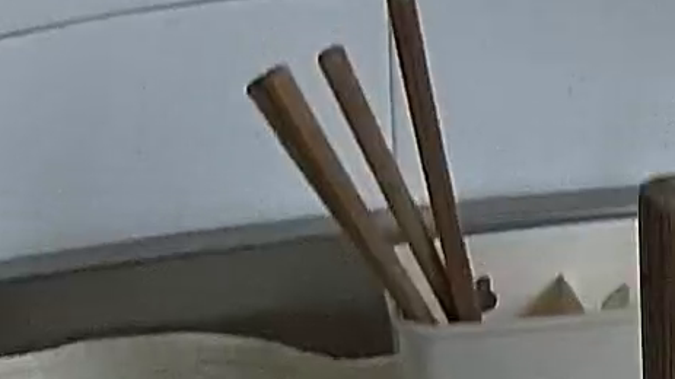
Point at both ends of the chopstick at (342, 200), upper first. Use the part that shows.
(263, 73) and (424, 326)

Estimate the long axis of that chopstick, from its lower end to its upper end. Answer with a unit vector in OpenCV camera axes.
(-0.46, -0.69, -0.56)

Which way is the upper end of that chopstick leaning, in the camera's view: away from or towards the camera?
Towards

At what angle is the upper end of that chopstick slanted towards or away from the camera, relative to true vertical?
Towards by 17°

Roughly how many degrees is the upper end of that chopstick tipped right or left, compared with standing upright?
Left by 23°

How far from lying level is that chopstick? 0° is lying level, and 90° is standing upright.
63°

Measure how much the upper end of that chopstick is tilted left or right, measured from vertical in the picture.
Left by 33°

